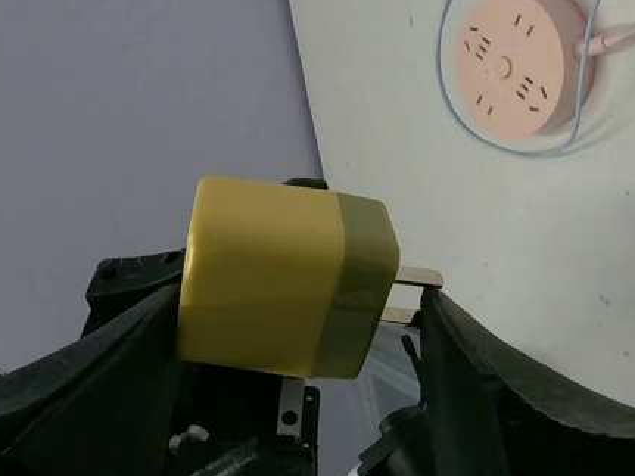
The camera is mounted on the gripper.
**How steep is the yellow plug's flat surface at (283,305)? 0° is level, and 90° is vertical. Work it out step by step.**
Normal (right, down, forward): [0.01, 0.49, -0.87]
Up: [-0.86, 0.28, -0.42]
Result: 60 deg

